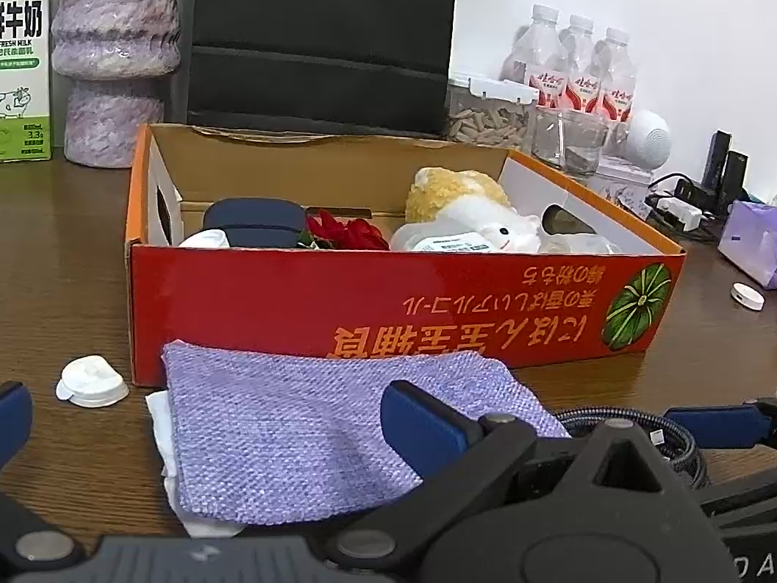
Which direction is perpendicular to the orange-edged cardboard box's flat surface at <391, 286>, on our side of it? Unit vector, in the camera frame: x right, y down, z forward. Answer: [0.35, 0.52, -0.78]
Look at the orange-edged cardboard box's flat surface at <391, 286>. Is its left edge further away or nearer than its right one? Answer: nearer
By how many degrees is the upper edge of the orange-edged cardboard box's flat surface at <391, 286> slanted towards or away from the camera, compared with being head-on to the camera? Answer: 33° towards the camera
